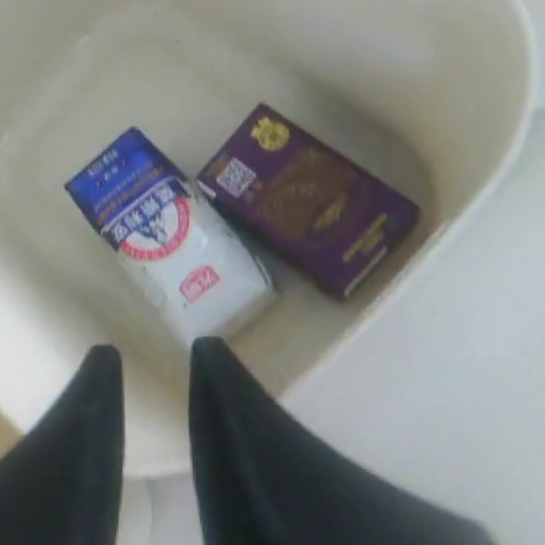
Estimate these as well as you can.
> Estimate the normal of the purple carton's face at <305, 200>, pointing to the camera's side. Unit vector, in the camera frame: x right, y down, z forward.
(-0.11, -0.20, -0.97)
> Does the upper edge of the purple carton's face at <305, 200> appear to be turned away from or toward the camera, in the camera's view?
Away.
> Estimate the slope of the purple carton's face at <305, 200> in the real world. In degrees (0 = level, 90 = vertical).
3°.
